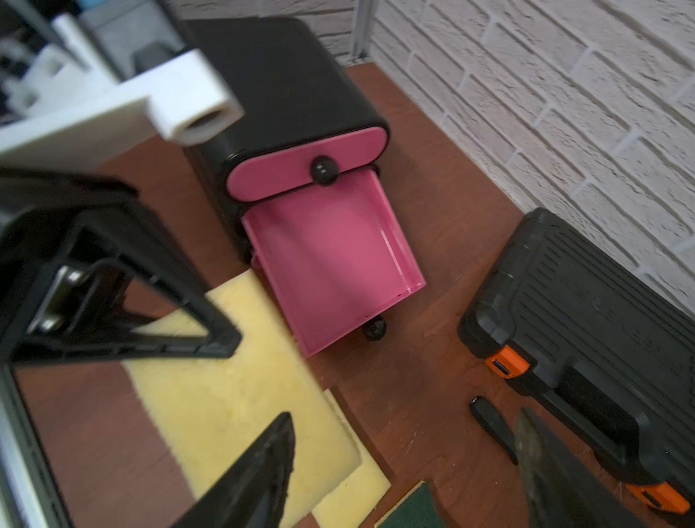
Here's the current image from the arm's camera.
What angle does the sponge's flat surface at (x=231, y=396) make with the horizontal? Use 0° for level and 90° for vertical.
11°
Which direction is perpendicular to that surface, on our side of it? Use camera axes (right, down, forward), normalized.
(-0.07, -0.43, -0.90)
